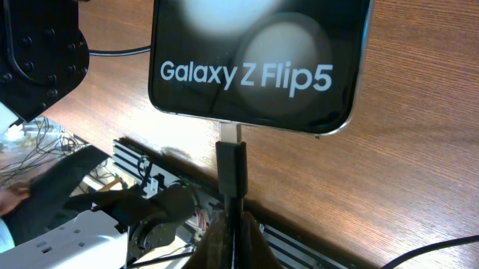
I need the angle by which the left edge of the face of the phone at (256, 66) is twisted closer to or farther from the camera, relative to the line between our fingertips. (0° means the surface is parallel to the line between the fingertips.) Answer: Farther by 24°
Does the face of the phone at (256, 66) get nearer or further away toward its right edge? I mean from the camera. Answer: Nearer
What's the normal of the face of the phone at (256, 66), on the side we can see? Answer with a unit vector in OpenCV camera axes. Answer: x=-0.41, y=0.08, z=-0.91
